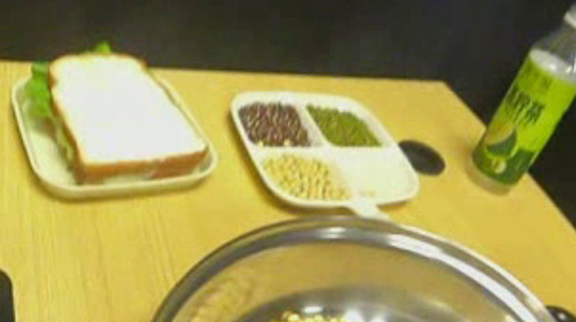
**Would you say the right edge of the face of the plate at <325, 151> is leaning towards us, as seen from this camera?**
no

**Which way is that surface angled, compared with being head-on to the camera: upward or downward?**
upward

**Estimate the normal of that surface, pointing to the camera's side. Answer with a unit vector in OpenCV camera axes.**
(0.31, -0.72, -0.62)

